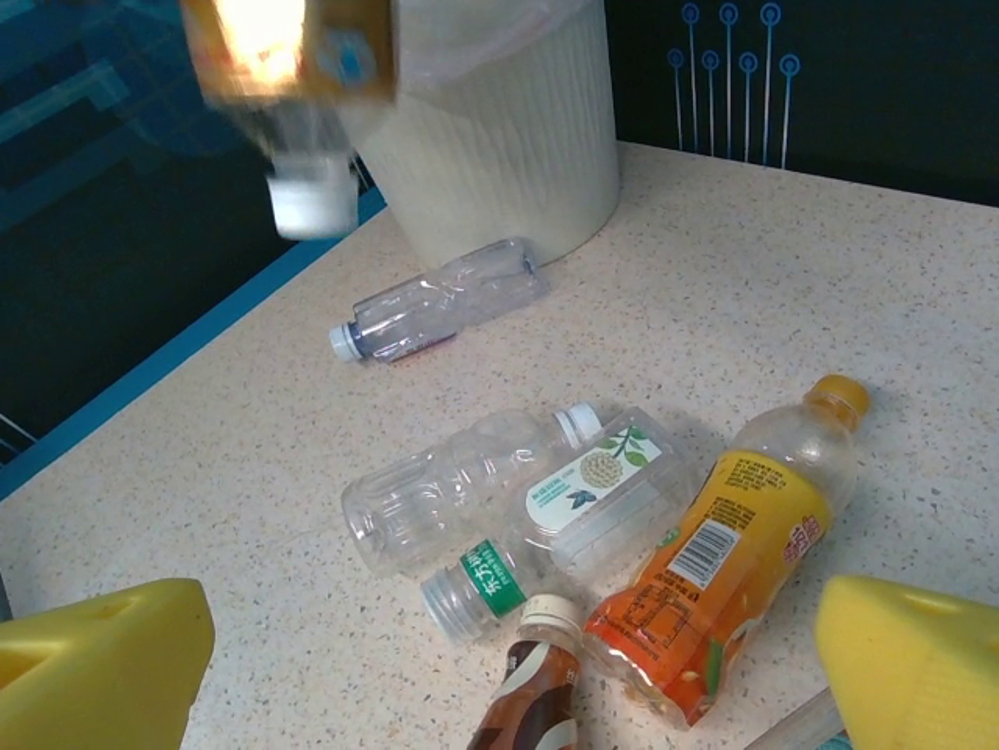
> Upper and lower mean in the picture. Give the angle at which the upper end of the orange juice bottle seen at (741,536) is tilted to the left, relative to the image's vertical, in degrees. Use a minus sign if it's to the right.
-36
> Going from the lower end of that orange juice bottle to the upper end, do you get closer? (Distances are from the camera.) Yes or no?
No
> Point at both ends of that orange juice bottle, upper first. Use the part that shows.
(853,380) and (629,689)
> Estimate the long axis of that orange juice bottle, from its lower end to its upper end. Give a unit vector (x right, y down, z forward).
[0.67, -0.65, 0.34]
